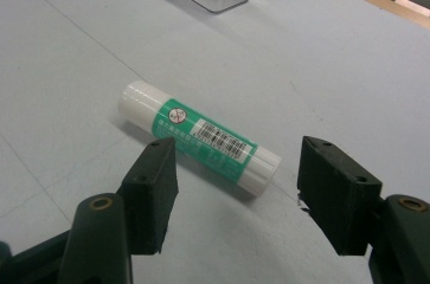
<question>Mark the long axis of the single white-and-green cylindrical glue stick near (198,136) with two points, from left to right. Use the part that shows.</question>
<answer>(123,91) and (271,179)</answer>
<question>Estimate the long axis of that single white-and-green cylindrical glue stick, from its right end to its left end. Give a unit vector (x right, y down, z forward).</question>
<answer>(-0.84, -0.50, 0.20)</answer>
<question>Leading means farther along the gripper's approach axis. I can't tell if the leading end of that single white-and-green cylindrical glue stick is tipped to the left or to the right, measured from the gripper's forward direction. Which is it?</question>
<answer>left</answer>
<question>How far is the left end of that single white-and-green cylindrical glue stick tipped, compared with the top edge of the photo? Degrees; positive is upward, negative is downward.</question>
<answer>31</answer>
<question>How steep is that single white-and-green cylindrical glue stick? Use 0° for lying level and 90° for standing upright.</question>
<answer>1 degree</answer>
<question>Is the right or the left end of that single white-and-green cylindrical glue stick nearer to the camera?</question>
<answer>right</answer>
